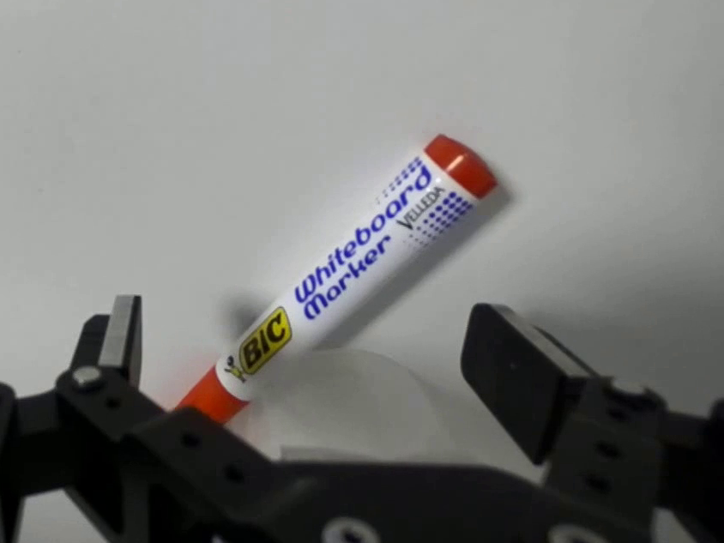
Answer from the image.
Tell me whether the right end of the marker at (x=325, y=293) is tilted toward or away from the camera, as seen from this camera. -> Toward the camera.
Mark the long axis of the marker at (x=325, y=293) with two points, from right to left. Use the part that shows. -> (x=476, y=155) and (x=188, y=417)
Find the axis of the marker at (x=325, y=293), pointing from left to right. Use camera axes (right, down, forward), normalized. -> x=0.70, y=-0.66, z=-0.27
